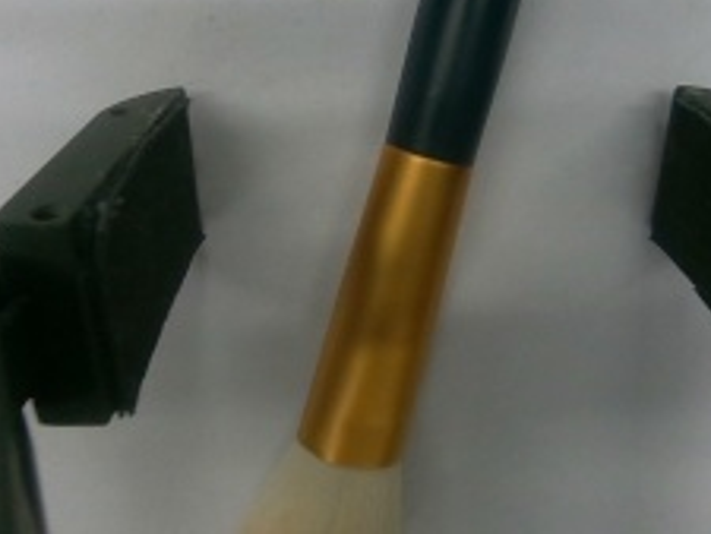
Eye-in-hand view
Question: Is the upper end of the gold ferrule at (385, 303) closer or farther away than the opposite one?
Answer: closer

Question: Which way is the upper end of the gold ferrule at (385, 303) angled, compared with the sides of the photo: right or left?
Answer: right

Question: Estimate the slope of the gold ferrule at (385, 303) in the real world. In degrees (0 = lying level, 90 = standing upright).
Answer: 1°

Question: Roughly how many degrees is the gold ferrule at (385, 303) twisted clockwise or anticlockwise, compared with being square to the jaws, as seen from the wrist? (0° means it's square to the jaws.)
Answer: clockwise by 13°

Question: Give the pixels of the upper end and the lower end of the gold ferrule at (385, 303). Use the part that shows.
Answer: (423, 155) and (343, 465)

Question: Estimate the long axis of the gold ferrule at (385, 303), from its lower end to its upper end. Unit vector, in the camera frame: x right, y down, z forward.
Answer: x=0.23, y=-0.92, z=-0.32

